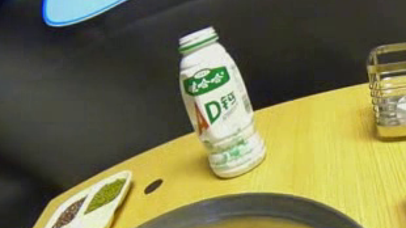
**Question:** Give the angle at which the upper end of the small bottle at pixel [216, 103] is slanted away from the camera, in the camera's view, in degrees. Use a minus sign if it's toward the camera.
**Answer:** -11

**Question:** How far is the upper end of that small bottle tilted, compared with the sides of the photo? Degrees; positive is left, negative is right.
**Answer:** 19

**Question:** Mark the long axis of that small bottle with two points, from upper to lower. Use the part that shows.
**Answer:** [194, 33] and [244, 174]

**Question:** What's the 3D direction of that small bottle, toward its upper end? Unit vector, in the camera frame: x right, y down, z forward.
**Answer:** [-0.38, -0.90, -0.19]

